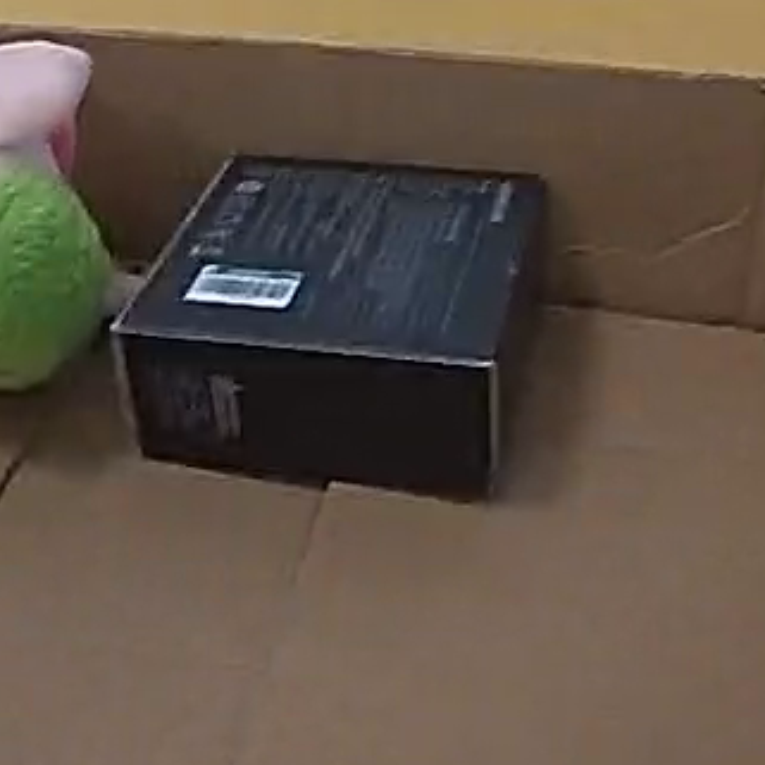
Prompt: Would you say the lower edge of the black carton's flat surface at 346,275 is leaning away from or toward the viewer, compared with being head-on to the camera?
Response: toward

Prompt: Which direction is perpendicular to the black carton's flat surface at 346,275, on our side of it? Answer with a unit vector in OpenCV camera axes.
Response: (-0.04, -0.79, -0.61)

